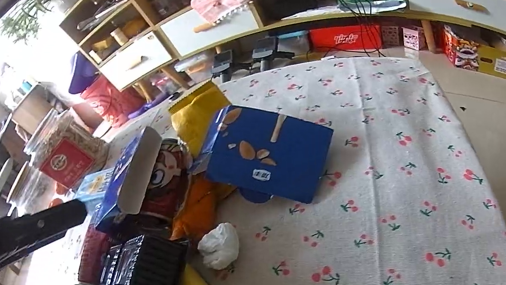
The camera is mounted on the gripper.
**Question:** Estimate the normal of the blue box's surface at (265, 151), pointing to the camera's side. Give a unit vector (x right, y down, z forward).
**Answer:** (-0.08, -0.45, -0.89)

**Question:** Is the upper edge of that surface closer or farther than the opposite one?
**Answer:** Farther

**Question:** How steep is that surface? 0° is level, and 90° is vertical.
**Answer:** 27 degrees

